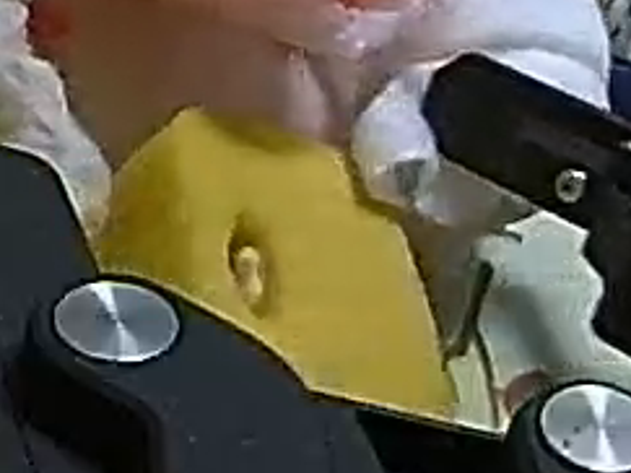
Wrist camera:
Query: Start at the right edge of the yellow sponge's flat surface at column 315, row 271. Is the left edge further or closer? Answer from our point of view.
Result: Closer.
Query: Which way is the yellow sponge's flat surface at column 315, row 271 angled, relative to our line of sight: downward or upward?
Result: Up.
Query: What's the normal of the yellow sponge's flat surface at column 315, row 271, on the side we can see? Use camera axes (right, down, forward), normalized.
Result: (0.62, -0.40, -0.67)
